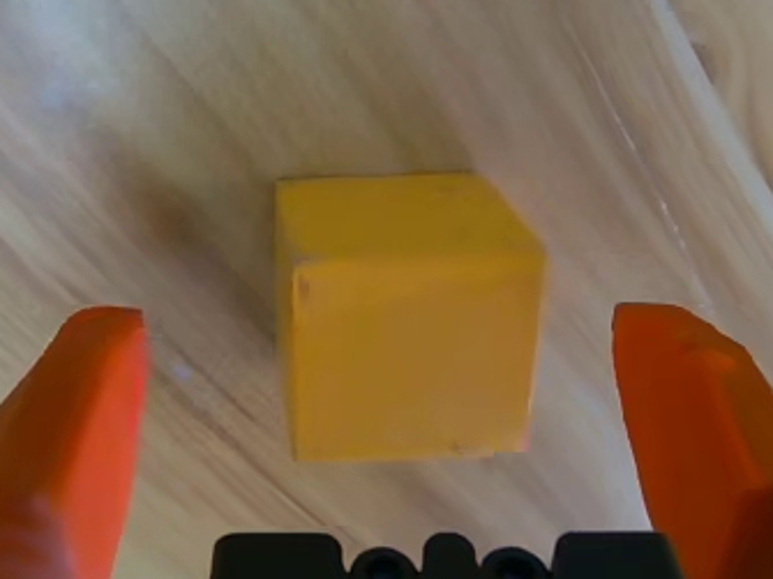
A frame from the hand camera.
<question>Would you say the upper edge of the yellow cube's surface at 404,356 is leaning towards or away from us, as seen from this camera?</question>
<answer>Towards</answer>
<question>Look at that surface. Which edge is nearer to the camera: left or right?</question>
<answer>Left</answer>
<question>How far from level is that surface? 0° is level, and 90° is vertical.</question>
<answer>1 degree</answer>
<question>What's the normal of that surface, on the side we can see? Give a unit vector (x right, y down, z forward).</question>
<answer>[0.18, 0.46, -0.87]</answer>
